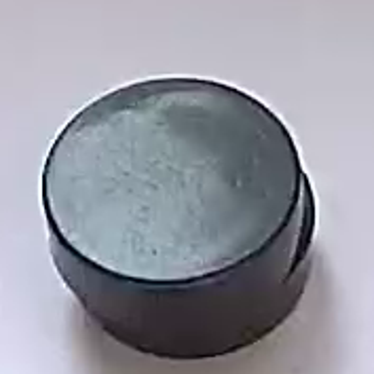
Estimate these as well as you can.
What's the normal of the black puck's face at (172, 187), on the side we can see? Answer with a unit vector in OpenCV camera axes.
x=-0.07, y=-0.56, z=-0.83
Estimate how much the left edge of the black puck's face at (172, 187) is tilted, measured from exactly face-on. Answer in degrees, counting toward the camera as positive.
-6
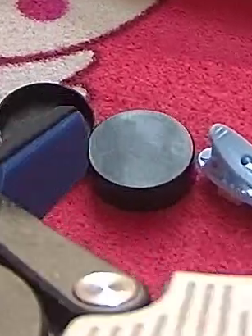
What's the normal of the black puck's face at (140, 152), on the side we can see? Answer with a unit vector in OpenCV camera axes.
x=-0.06, y=-0.64, z=-0.77
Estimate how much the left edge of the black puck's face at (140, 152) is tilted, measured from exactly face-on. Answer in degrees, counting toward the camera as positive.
-3
